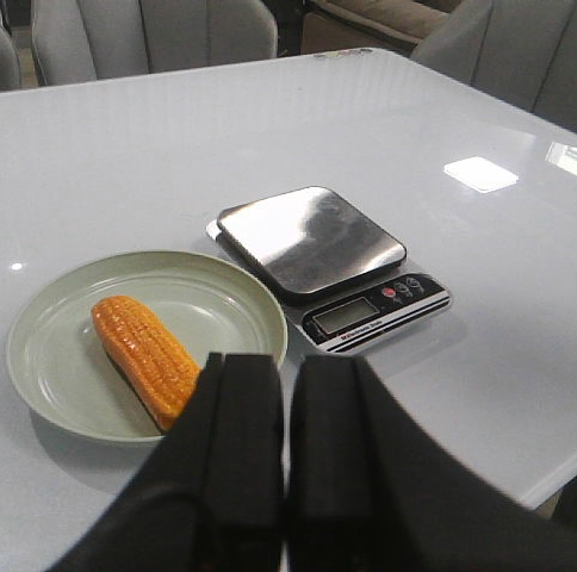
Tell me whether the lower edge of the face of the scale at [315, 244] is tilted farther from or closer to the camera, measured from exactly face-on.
Closer to the camera
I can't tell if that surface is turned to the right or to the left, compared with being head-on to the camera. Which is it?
To the right
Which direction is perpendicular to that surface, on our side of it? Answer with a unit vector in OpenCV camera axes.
x=0.10, y=-0.77, z=-0.63
